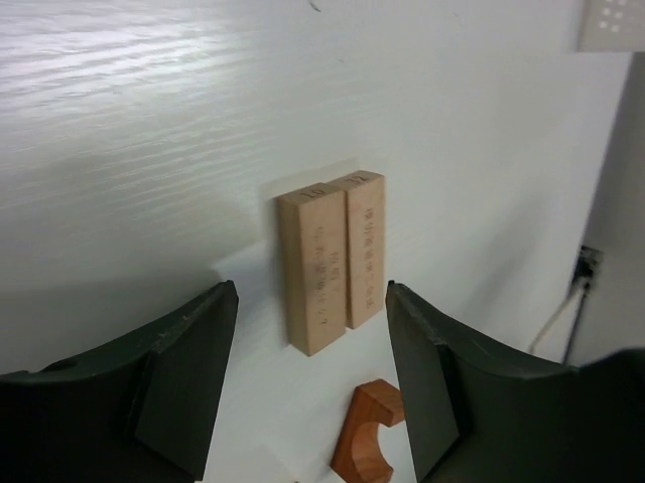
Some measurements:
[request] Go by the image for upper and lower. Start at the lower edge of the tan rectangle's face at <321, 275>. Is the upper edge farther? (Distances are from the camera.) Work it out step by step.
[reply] Normal (right, down, forward): (0.68, 0.30, -0.67)
Result: no
